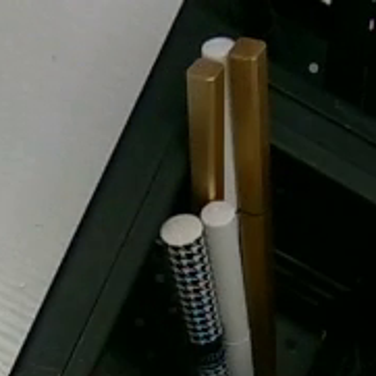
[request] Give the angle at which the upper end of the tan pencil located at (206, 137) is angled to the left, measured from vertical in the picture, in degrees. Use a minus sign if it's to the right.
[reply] 1
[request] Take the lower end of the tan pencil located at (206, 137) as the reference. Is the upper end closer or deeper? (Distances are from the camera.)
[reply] closer
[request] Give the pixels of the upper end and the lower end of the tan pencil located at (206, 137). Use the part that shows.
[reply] (205, 58) and (208, 210)
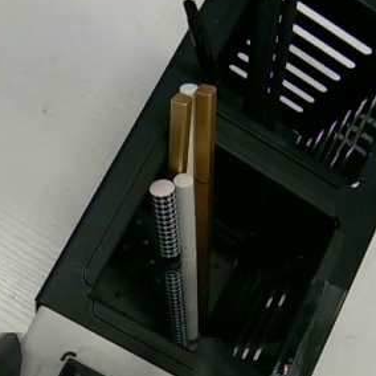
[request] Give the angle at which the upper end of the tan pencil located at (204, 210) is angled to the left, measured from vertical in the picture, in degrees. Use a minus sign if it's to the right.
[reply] 0
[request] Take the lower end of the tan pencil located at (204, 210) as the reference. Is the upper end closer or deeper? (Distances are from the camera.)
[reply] closer
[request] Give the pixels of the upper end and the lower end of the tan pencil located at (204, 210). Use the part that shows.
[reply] (204, 85) and (203, 327)
